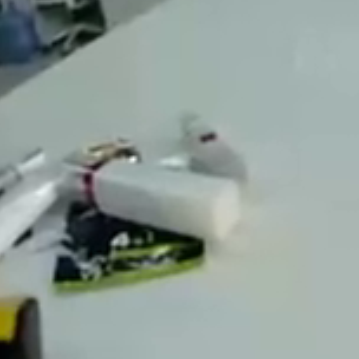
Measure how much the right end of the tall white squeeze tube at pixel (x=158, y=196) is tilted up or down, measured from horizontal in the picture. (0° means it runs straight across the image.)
Down by 12°

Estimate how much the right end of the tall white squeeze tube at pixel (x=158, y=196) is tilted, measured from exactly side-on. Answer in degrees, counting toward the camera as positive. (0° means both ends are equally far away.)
33

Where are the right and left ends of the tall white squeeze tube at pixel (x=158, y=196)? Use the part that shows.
(x=240, y=212) and (x=78, y=177)

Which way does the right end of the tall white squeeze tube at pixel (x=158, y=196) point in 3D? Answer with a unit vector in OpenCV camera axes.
[0.85, 0.15, -0.50]

